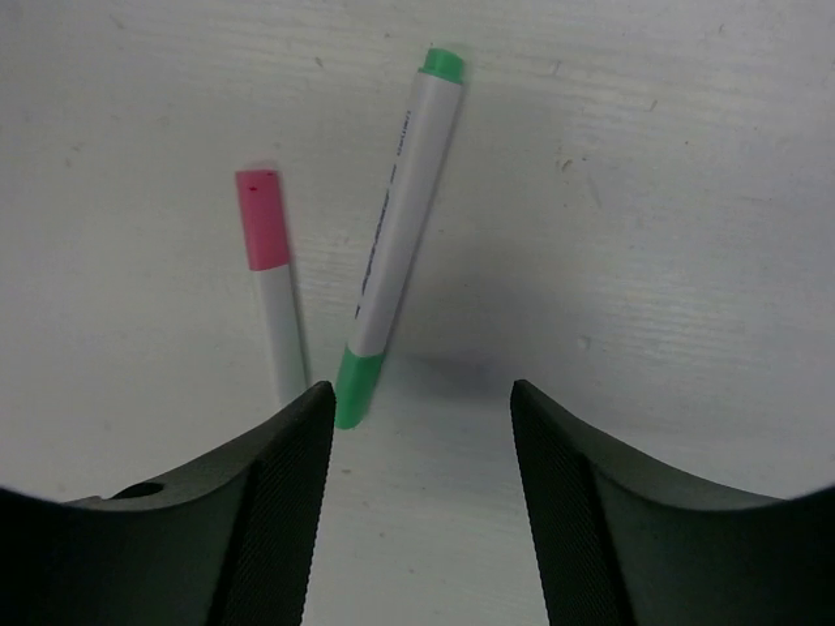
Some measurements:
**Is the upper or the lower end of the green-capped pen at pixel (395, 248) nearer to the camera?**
Upper.

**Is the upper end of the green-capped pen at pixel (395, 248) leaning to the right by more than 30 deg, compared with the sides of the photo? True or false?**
False.

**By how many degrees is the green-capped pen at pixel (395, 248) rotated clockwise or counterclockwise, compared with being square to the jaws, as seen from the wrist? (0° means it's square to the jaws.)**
19 deg CW.

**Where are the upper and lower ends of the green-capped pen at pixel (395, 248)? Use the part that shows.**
(452, 52) and (344, 429)

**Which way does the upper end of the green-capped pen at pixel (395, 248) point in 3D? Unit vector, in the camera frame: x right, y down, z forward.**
[0.28, -0.89, -0.36]

